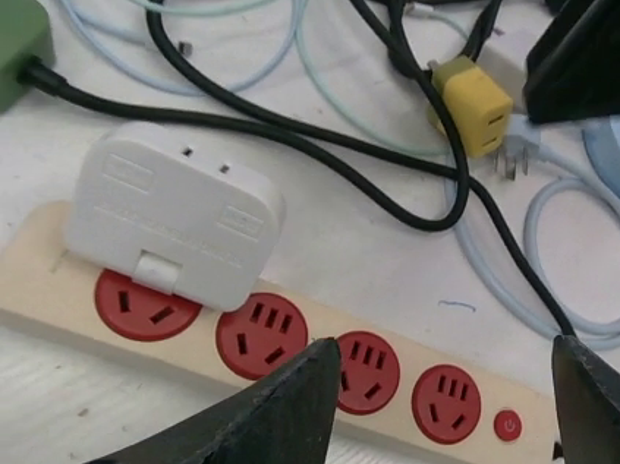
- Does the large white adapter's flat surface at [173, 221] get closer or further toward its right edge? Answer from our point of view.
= Closer
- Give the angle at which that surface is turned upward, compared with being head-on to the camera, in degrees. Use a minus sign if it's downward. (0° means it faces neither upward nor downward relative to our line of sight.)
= -30
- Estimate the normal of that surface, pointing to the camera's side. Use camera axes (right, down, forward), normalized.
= [-0.15, 0.49, -0.86]
